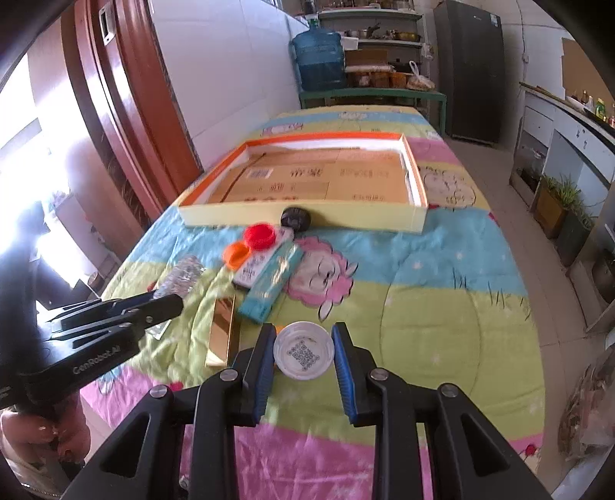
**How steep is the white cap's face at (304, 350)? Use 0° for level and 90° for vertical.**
23°

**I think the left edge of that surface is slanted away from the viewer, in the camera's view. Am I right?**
yep

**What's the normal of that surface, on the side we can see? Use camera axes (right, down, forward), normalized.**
[-0.17, -0.37, -0.91]

